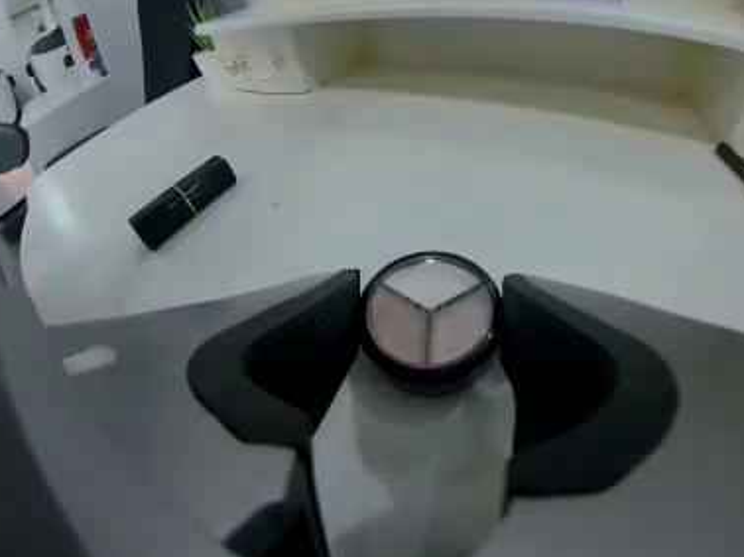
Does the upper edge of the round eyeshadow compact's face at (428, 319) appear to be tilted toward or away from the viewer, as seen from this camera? Away
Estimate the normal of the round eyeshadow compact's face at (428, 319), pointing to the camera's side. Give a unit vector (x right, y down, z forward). [-0.20, -0.34, -0.92]
